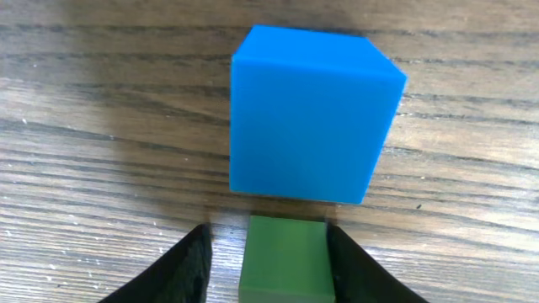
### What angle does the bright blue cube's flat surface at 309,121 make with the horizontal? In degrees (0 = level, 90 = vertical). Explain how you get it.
Normal (right, down, forward): x=-0.06, y=0.52, z=-0.85
Up: x=-0.05, y=0.52, z=-0.86
Result: 1 deg

